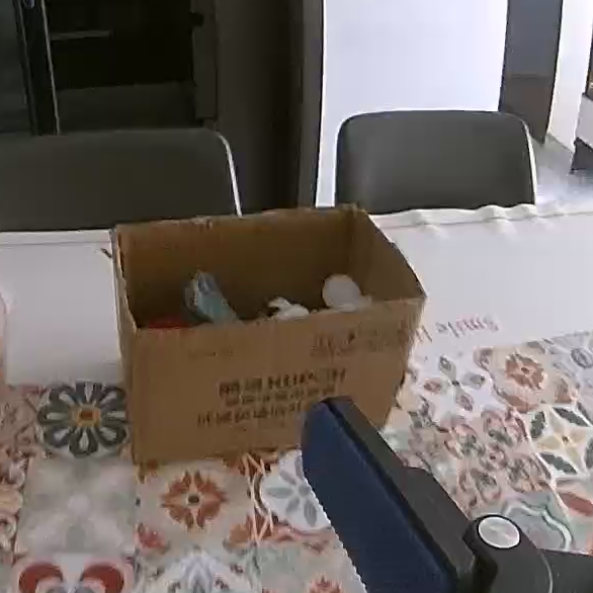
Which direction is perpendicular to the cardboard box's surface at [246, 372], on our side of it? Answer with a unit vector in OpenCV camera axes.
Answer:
(0.30, 0.60, -0.75)
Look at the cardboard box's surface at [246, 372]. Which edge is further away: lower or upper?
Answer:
Lower
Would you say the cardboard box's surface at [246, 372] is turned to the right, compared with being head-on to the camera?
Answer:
Yep
